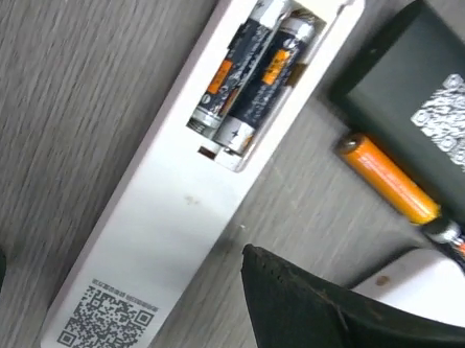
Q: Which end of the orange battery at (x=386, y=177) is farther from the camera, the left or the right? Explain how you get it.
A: Ends: left (x=344, y=137); right (x=431, y=221)
Axis, right to left (right, down, forward): x=-0.71, y=-0.61, z=-0.36
Result: the right end
